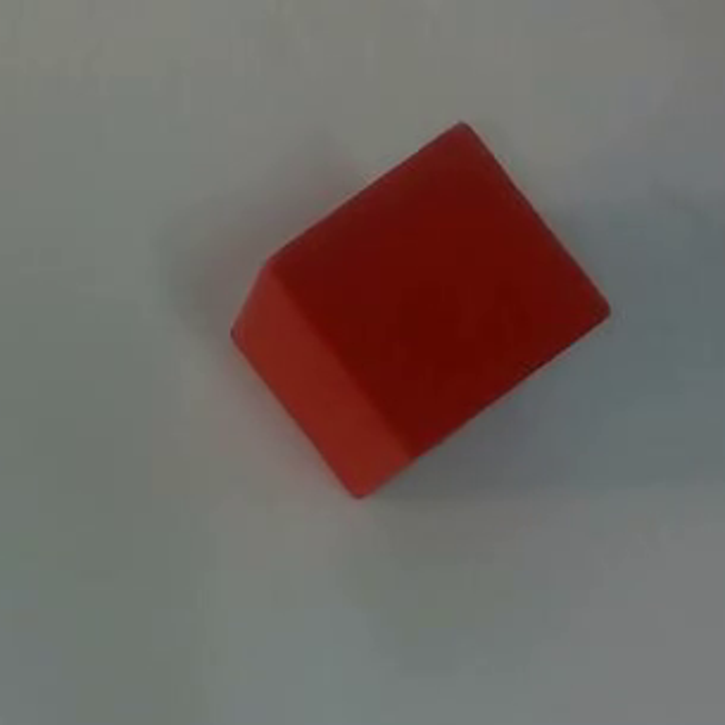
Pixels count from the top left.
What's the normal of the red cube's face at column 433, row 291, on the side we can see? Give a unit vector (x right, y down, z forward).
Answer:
x=0.21, y=-0.28, z=-0.94
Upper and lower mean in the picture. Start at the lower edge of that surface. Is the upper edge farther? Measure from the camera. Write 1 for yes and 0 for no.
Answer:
1
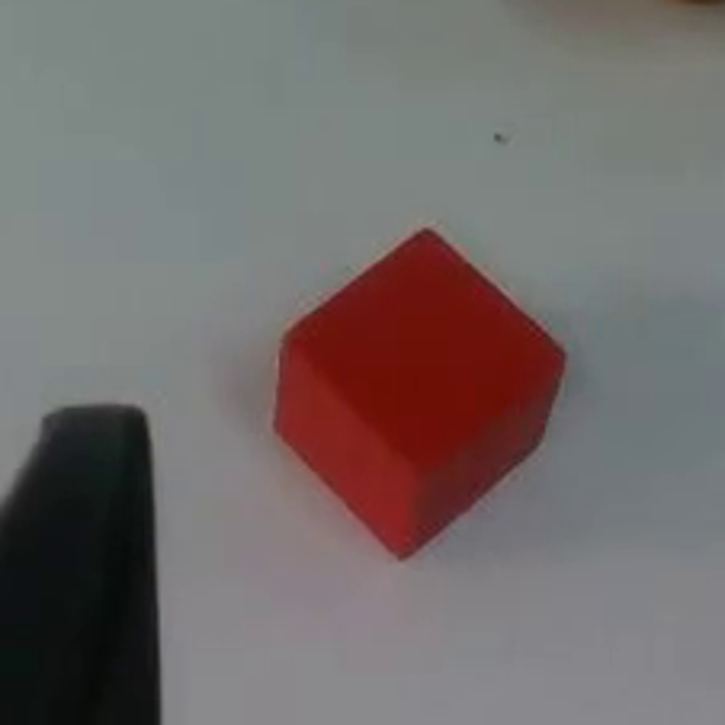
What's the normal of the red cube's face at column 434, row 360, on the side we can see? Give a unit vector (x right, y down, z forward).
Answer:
x=0.08, y=-0.47, z=-0.88
